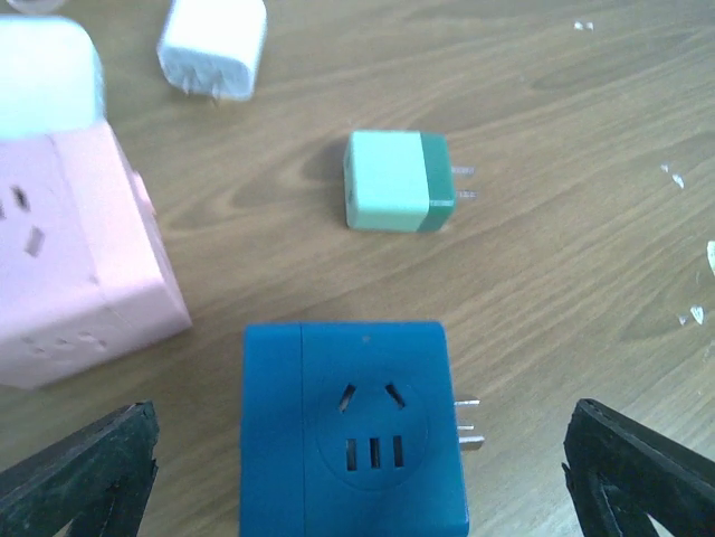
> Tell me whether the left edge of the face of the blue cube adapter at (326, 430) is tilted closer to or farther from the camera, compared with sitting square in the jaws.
Closer.
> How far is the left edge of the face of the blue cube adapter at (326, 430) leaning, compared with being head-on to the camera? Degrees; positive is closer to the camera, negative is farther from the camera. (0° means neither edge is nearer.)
7
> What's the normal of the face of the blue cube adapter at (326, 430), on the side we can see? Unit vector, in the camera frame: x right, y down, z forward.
(0.19, -0.38, -0.90)
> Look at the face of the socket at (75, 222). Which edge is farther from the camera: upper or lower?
Upper.
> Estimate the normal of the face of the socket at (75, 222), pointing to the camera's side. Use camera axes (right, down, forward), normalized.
(0.24, -0.35, -0.91)
